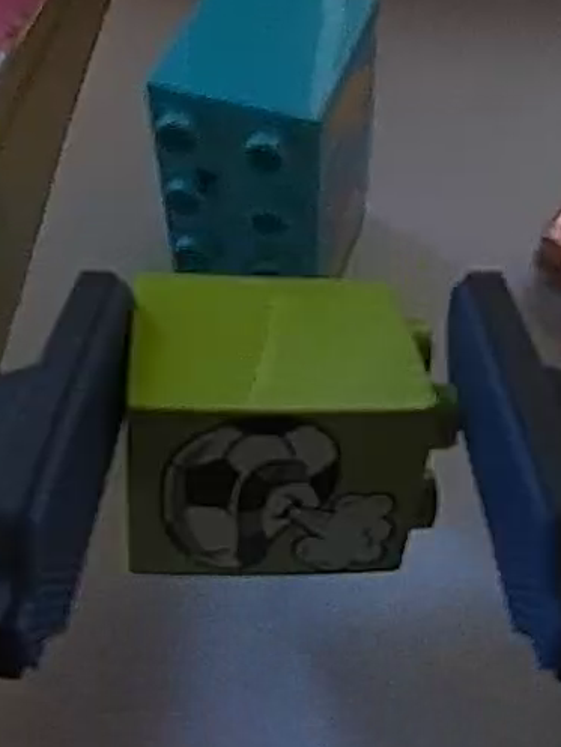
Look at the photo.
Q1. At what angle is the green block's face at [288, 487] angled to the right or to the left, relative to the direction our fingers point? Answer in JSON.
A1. {"direction": "right", "degrees": 3}

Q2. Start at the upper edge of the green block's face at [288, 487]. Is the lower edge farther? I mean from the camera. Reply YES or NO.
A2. YES

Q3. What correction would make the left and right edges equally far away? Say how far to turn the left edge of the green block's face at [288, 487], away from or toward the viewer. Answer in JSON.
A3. {"turn": "away", "degrees": 4}

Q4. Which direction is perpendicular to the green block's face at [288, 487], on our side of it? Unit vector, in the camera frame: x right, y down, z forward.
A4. x=0.05, y=0.54, z=-0.84

